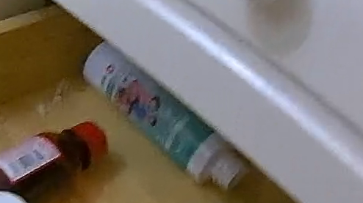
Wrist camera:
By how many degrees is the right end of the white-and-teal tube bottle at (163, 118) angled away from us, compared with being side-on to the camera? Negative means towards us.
-21

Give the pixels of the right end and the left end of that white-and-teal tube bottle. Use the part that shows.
(235, 184) and (90, 53)

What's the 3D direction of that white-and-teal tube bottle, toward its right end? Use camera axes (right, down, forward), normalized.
x=0.70, y=0.62, z=-0.35

